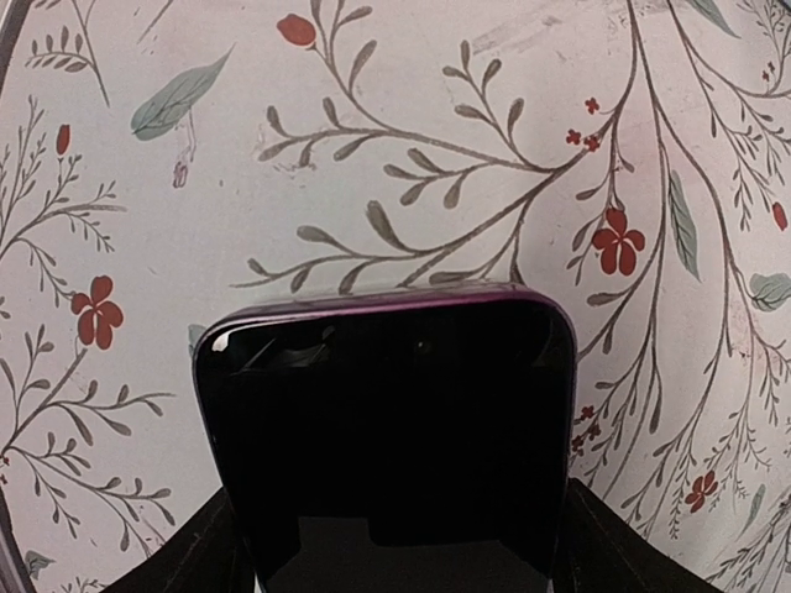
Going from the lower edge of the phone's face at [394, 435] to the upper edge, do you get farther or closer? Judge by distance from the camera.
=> closer
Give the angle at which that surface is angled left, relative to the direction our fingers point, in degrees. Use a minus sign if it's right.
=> -1
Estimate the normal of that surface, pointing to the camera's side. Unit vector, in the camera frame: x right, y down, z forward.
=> [0.01, 0.16, -0.99]
